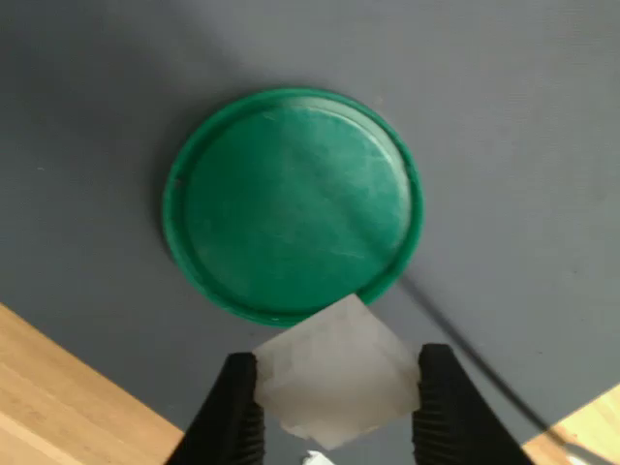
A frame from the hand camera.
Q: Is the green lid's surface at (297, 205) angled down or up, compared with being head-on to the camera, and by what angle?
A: down by 23°
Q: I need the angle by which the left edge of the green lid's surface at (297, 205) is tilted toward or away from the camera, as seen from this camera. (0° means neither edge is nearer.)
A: toward the camera by 4°
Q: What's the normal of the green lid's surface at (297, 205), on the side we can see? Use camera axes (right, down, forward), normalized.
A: x=0.08, y=0.42, z=-0.90
